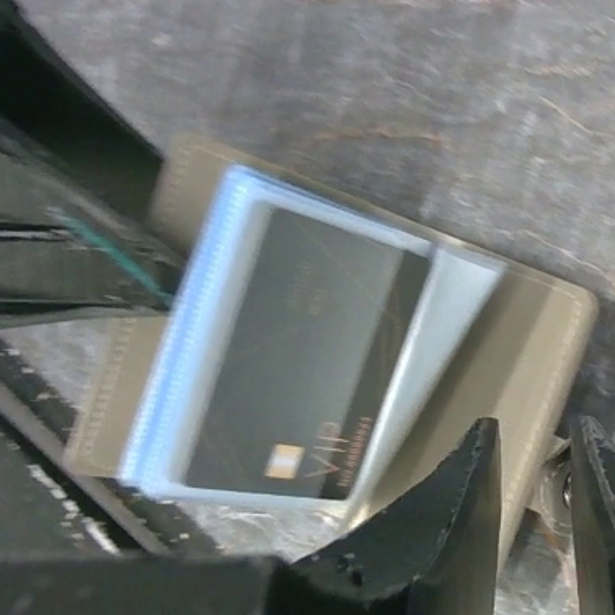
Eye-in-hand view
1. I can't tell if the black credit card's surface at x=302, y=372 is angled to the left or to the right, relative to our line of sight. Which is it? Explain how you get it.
Normal (right, down, forward): (0.39, 0.26, -0.88)
Result: Right
